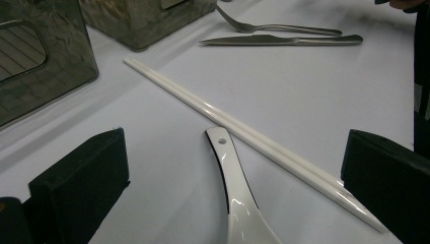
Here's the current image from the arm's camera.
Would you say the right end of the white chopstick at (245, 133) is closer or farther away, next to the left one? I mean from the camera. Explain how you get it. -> Ends: right (391, 225); left (125, 58)
Axis, left to right (right, down, forward): x=0.81, y=0.52, z=-0.27
Result: closer
